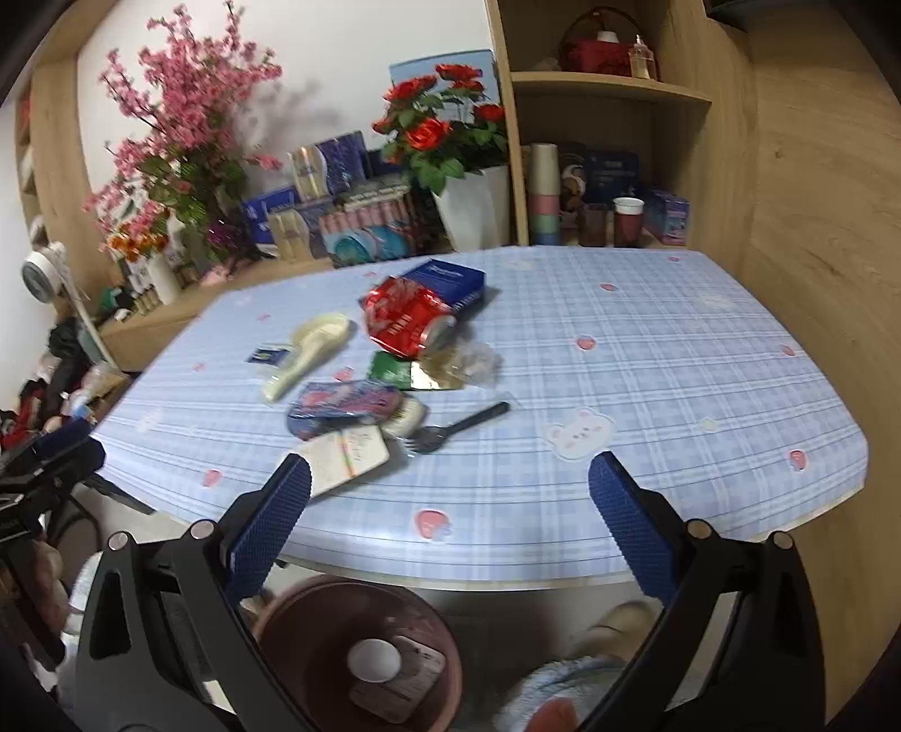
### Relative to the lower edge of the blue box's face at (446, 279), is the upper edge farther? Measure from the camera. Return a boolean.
True

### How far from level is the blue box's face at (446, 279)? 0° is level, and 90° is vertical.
4°.

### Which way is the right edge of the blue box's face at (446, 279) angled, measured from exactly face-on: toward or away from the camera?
Toward the camera.

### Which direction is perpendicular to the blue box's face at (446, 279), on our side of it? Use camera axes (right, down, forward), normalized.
x=-0.17, y=-0.73, z=-0.67

